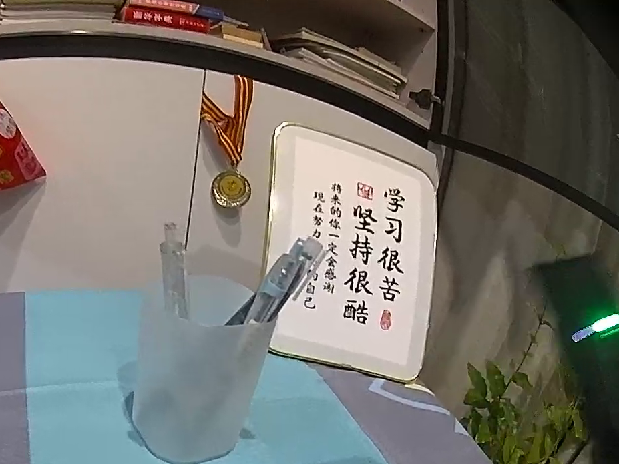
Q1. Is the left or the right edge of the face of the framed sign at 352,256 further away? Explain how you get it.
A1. Normal (right, down, forward): x=0.34, y=-0.21, z=-0.92
Result: The right edge.

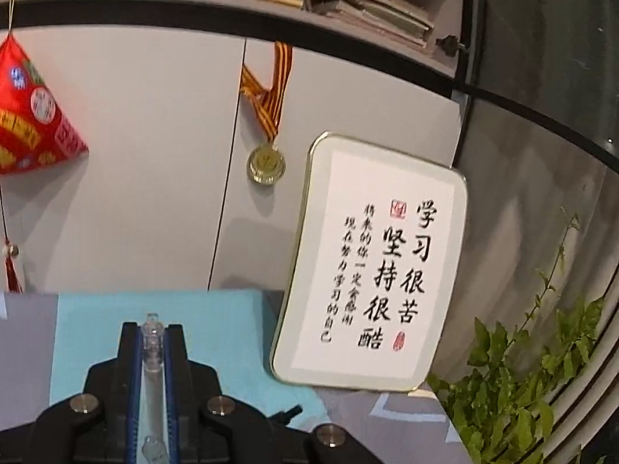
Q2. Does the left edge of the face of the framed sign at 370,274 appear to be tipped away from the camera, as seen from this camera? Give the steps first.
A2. Normal (right, down, forward): x=0.26, y=0.05, z=-0.96
Result: No.

